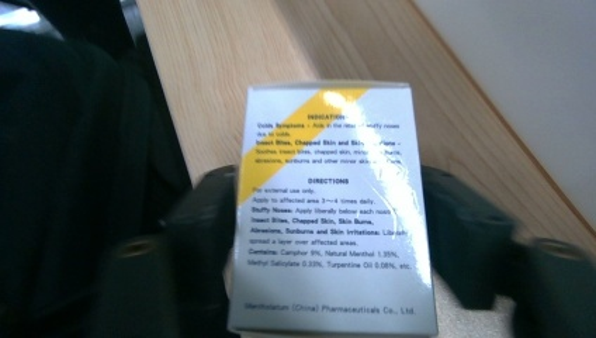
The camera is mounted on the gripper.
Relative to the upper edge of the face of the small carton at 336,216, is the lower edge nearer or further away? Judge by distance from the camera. nearer
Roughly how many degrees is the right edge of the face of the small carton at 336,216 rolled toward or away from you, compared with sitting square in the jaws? 3 degrees toward
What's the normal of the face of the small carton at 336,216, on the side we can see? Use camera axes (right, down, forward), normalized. (-0.05, -0.29, -0.95)
